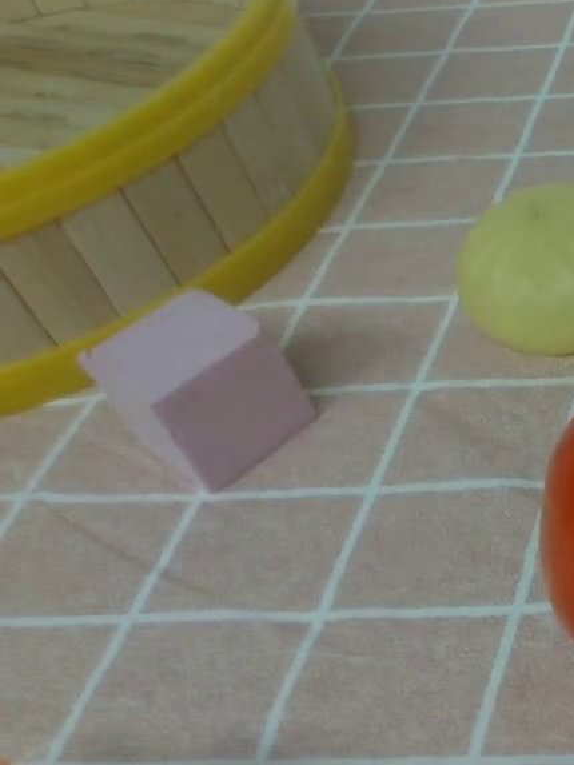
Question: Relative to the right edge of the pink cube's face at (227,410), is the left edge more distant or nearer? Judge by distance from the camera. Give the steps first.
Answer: Normal (right, down, forward): [0.54, 0.38, -0.75]
Result: Nearer.

